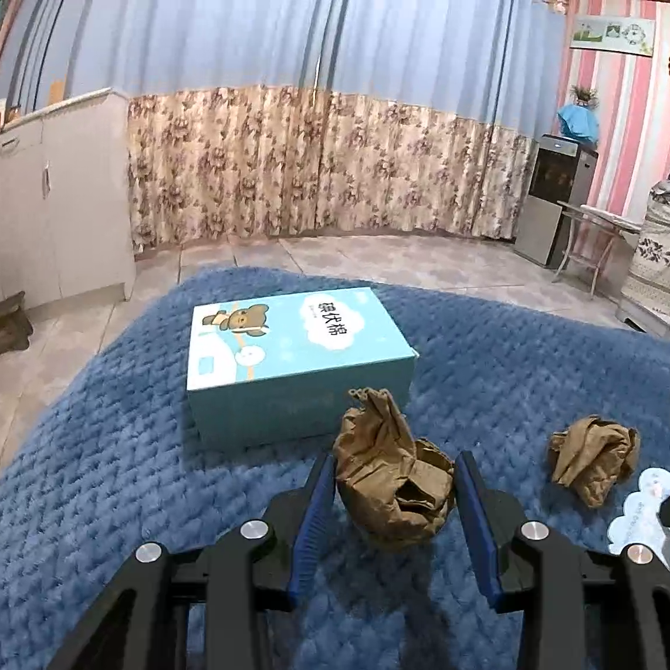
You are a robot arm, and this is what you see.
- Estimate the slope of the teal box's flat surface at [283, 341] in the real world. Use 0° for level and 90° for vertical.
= 3 deg
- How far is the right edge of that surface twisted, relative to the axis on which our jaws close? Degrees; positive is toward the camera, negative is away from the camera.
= -8
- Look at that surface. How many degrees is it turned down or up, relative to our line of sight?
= up by 53 deg
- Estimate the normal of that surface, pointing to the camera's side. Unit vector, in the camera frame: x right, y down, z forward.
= (0.05, -0.80, -0.59)
